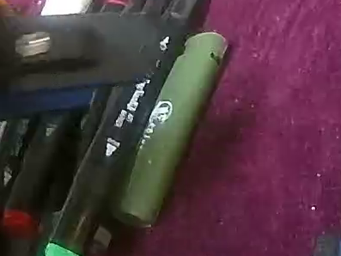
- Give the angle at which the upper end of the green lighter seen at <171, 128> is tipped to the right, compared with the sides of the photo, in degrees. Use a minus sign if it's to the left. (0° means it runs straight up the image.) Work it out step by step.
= Ends: upper <214, 32>; lower <132, 226>
Result: 23
